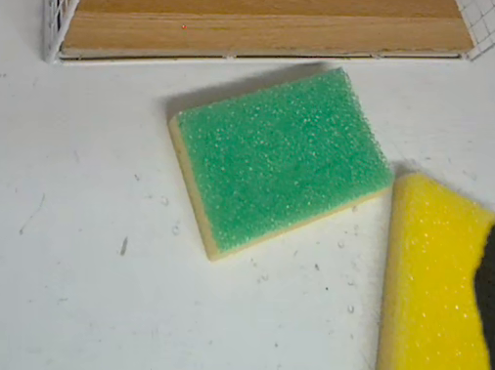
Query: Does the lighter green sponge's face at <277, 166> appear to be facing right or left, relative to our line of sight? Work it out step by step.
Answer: Normal (right, down, forward): [0.38, -0.29, -0.88]
Result: Right
